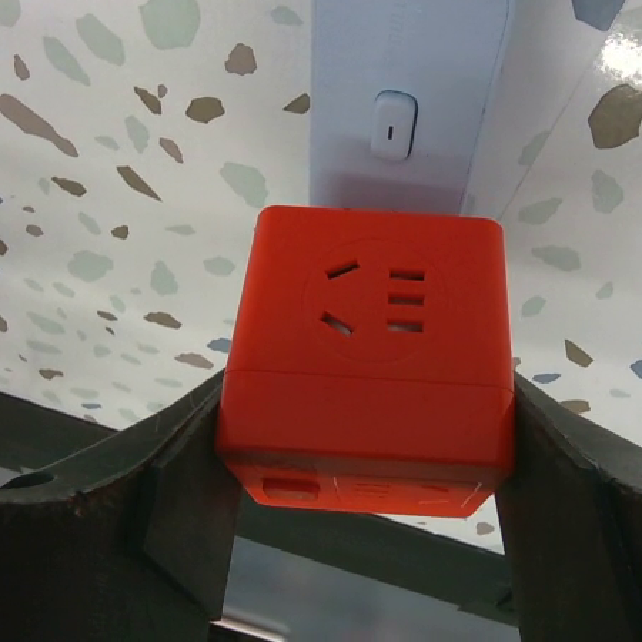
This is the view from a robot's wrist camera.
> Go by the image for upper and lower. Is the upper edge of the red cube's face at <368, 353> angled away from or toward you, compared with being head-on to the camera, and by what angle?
21° away from me
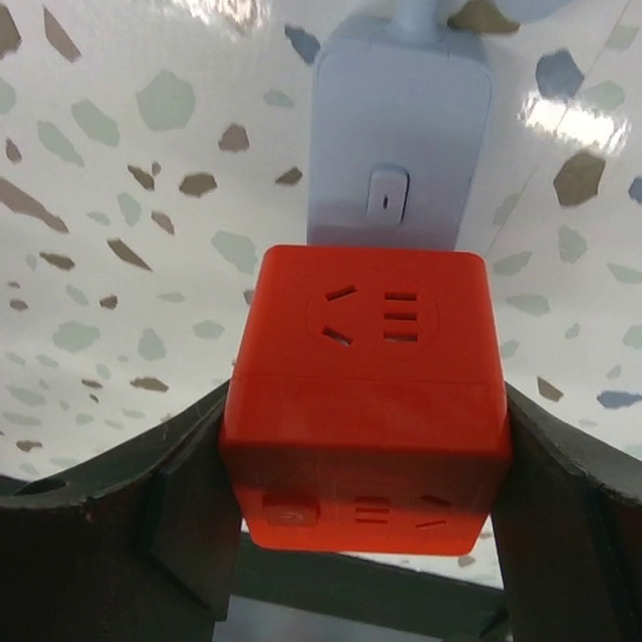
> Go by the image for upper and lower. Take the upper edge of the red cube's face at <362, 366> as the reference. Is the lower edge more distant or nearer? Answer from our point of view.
nearer
